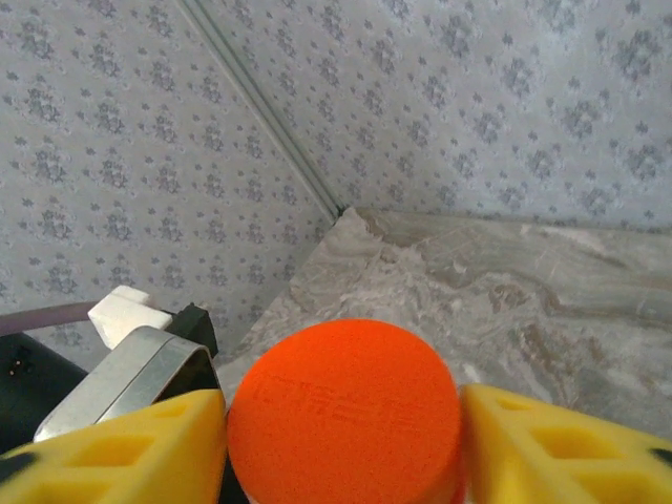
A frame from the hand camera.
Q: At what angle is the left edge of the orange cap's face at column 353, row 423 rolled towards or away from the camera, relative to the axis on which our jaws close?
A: 5 deg away
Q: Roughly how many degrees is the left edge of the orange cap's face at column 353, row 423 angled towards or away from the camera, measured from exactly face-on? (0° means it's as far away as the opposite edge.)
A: 4 deg away
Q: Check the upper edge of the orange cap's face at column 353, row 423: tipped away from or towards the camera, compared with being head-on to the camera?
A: Away
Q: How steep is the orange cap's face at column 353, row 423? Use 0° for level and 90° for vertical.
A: 24 deg
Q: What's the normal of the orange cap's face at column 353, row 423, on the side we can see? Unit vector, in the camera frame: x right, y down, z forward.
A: (-0.10, -0.75, -0.65)
